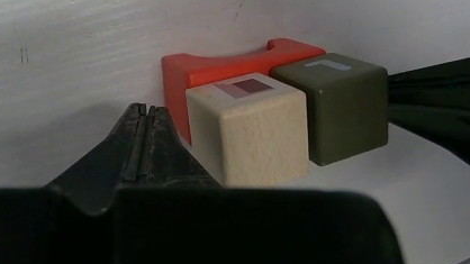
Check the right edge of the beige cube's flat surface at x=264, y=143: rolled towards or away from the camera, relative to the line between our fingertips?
Away from the camera.
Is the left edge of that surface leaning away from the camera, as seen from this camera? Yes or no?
No.
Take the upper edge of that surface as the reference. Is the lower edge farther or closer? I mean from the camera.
Farther.
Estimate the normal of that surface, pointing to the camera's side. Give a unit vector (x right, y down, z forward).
x=0.45, y=0.32, z=-0.83
